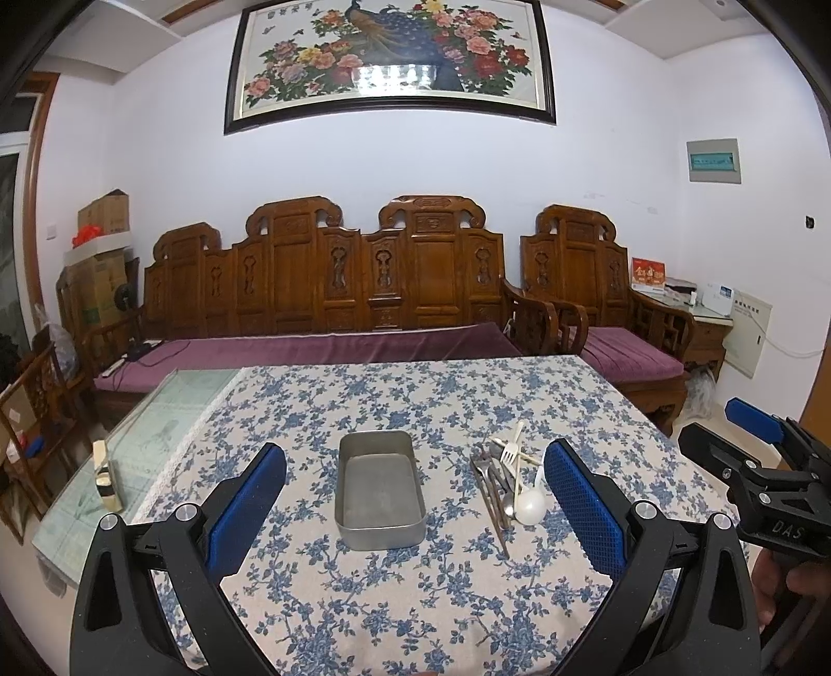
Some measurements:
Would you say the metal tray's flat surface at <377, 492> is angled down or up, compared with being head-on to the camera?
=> up
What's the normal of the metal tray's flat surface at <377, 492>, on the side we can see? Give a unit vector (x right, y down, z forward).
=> [0.00, -0.93, -0.36]
